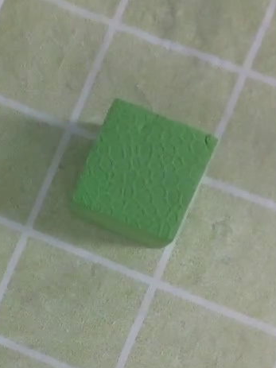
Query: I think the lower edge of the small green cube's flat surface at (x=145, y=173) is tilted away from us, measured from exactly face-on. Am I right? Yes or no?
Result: no
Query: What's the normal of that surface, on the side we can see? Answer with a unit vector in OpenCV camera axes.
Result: [0.10, -0.19, -0.98]
